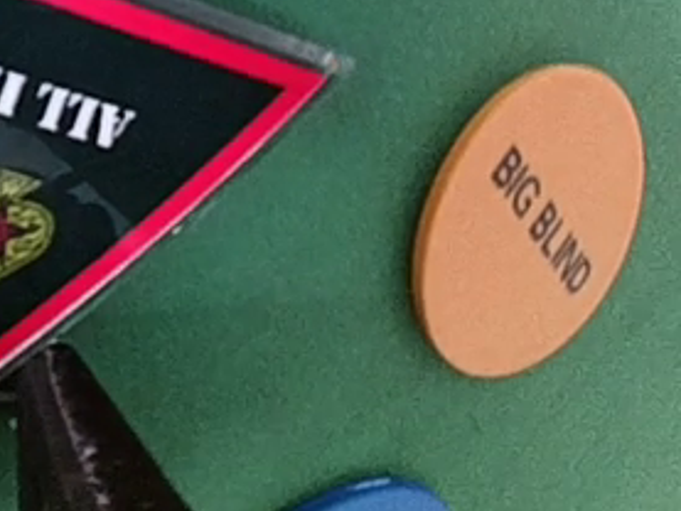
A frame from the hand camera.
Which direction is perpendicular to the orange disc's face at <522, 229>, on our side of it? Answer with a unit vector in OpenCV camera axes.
x=0.54, y=0.34, z=-0.77
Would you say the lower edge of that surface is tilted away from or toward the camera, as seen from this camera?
Away from the camera.
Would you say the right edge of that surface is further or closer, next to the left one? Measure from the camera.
Further.
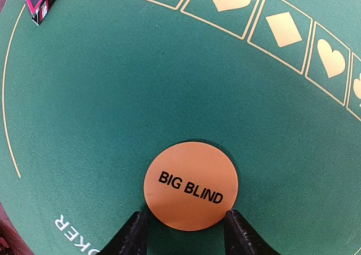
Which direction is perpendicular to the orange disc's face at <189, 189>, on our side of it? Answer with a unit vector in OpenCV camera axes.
x=0.03, y=-0.07, z=-1.00
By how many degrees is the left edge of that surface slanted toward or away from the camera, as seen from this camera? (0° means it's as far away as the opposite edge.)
4 degrees toward the camera.
